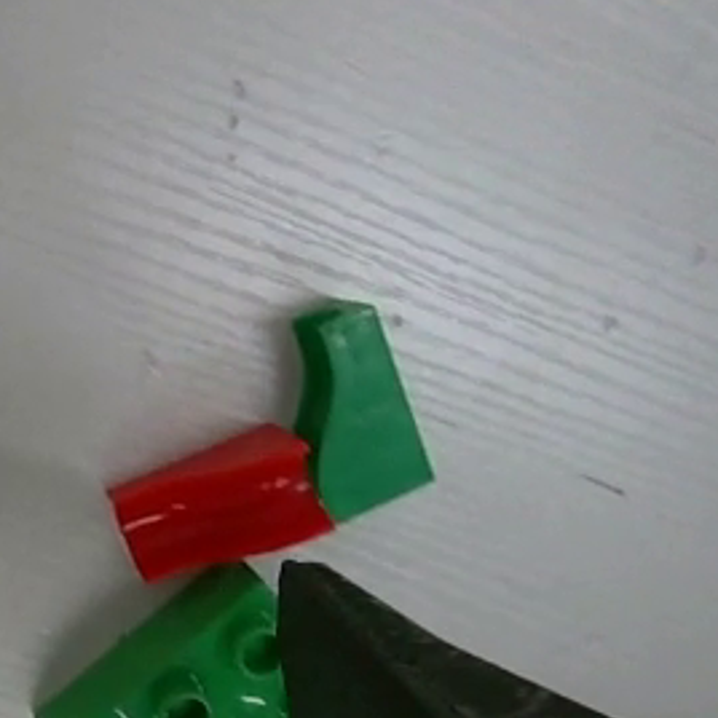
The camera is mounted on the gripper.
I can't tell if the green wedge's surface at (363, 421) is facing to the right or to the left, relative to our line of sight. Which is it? To the right.
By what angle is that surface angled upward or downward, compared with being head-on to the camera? Downward by 11°.
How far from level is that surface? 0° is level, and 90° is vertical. 2°.
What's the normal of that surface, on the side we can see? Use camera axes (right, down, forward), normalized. x=0.34, y=0.13, z=-0.93
